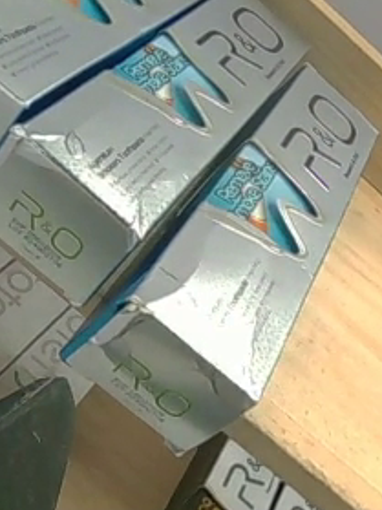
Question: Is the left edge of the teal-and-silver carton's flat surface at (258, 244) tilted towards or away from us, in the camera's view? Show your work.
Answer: Normal (right, down, forward): x=0.51, y=-0.57, z=-0.65
Result: Towards

